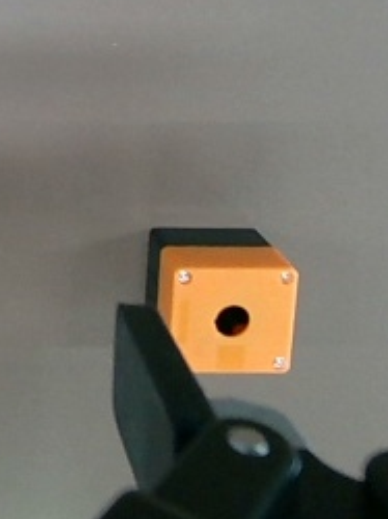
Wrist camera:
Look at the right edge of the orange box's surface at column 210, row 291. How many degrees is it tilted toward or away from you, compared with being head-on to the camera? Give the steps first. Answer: Normal (right, down, forward): (0.26, 0.43, -0.87)
Result: 18 degrees away
